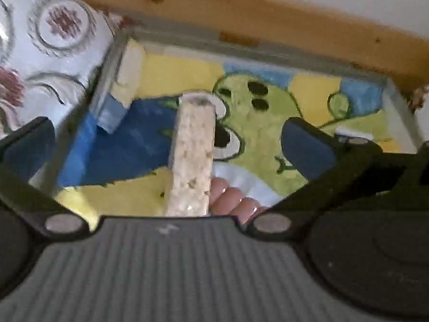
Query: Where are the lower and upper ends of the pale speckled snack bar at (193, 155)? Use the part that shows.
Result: (186, 219) and (199, 90)
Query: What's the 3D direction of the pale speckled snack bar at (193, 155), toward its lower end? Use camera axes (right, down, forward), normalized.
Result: [-0.03, 0.78, -0.63]
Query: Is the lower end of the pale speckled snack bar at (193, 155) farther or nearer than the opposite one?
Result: Nearer.
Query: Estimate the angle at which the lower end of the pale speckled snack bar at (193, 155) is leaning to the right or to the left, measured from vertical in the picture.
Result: 6° to the left.
